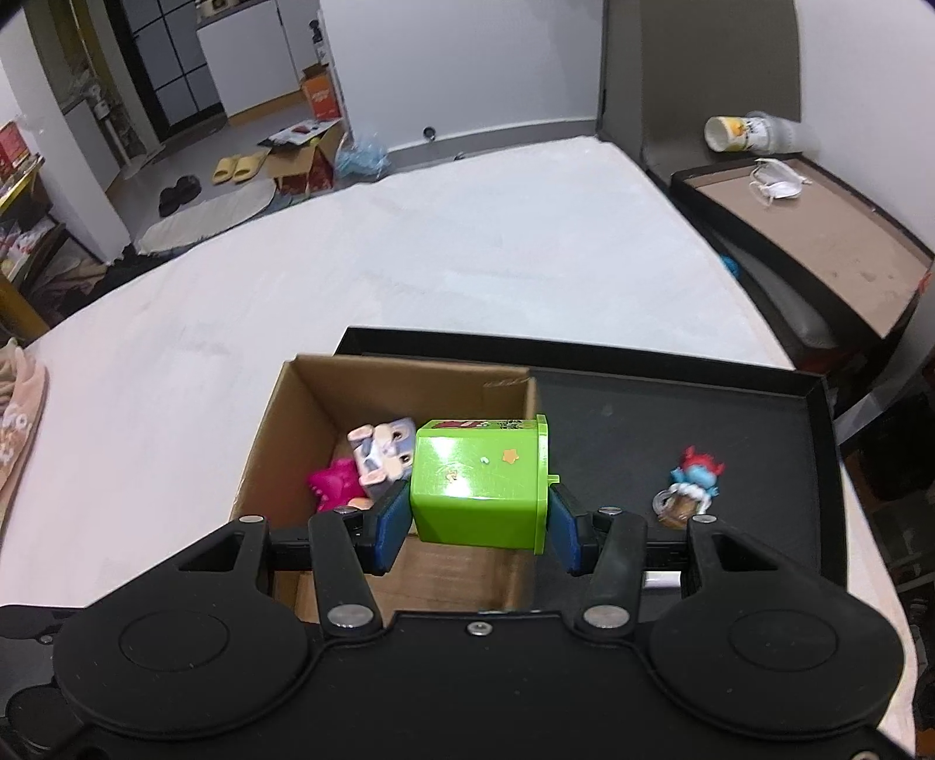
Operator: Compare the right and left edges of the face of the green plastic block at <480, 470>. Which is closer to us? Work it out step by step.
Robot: Normal (right, down, forward): (-0.19, -0.51, -0.84)
Result: the right edge
